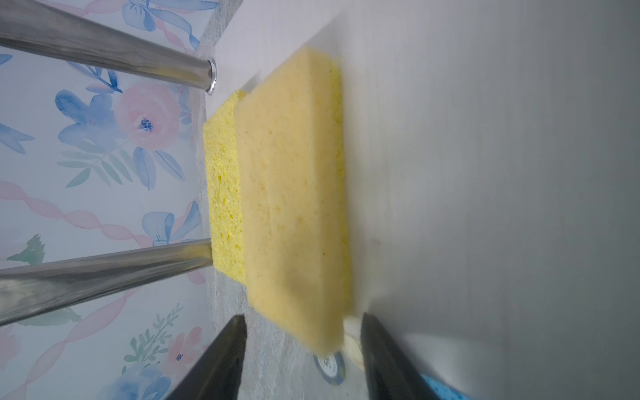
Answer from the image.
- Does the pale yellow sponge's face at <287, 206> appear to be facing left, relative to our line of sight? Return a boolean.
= True
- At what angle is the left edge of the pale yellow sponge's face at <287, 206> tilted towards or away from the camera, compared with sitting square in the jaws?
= Away from the camera by 49°.
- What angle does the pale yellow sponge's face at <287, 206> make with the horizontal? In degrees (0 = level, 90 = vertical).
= 1°.
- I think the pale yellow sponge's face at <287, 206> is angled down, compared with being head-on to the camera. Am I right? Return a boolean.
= True
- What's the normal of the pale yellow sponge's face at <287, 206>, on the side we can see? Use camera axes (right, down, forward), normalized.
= [-0.69, 0.07, -0.72]
